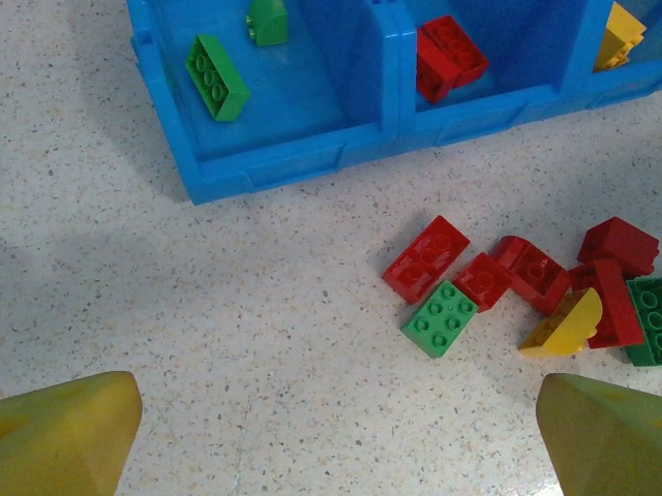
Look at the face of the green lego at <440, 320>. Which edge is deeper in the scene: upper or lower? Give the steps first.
Normal (right, down, forward): (0.09, -0.31, -0.95)
Result: the upper edge
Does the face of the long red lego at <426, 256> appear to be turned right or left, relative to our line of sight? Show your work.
Normal (right, down, forward): (0.12, -0.21, -0.97)
Result: right
